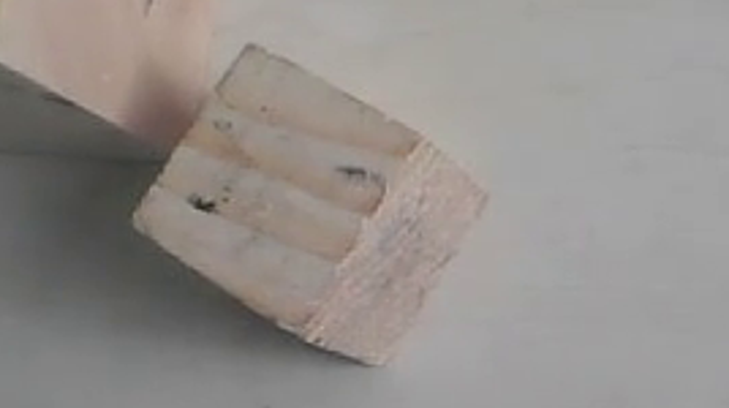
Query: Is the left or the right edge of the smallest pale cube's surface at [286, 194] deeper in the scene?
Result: Left
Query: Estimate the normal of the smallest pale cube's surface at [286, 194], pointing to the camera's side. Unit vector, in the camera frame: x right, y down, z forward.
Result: [-0.40, -0.25, -0.88]
